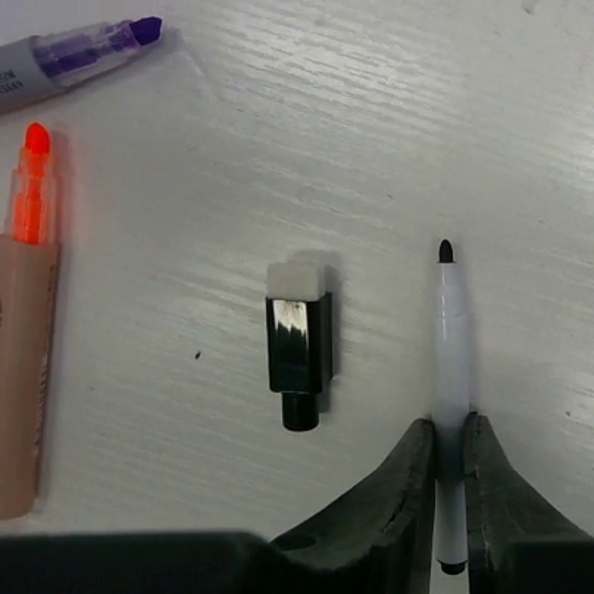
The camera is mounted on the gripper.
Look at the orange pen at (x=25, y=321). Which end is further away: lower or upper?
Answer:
The lower end
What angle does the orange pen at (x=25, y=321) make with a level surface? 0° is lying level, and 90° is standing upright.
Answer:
0 degrees
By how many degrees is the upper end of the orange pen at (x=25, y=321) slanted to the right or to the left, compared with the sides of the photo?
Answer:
3 degrees to the right
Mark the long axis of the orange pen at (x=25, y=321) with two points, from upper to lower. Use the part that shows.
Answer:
(x=35, y=123) and (x=15, y=517)
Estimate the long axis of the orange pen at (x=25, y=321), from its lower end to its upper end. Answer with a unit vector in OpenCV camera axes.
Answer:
(0.19, -0.94, -0.27)
